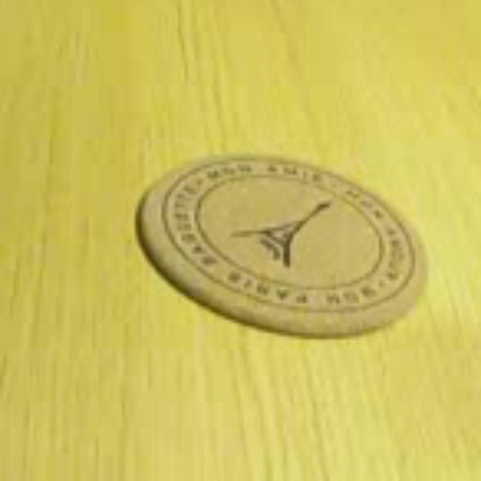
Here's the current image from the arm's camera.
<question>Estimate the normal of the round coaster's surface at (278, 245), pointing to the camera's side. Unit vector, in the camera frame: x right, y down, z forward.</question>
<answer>[0.20, -0.77, -0.61]</answer>
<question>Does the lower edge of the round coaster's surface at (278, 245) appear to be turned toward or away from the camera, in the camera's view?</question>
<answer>toward</answer>
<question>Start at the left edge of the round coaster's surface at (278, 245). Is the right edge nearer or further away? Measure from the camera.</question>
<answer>further away</answer>
